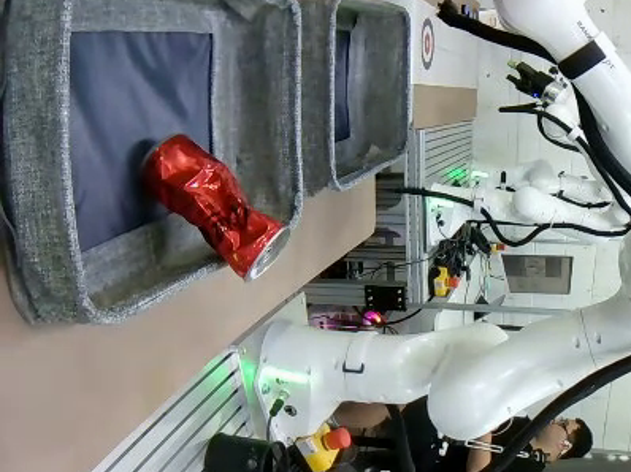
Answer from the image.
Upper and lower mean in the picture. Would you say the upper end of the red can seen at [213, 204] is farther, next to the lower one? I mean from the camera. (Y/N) Y
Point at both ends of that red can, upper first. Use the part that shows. [156, 145] and [272, 262]
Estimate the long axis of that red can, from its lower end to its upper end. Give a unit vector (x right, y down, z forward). [-0.72, -0.68, 0.16]
